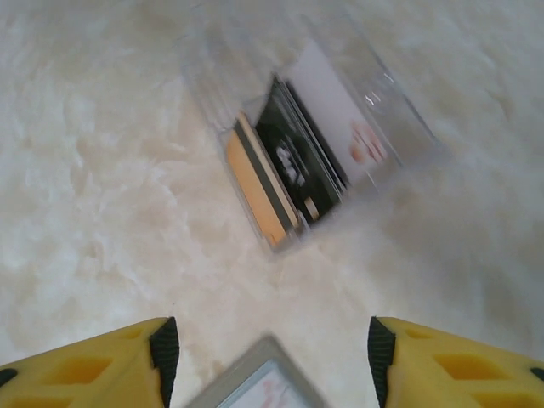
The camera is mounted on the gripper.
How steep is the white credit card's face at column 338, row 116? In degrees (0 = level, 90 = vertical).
57 degrees

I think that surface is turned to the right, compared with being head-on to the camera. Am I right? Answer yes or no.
no

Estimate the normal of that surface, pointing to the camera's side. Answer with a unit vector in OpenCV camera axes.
x=-0.79, y=0.20, z=-0.58

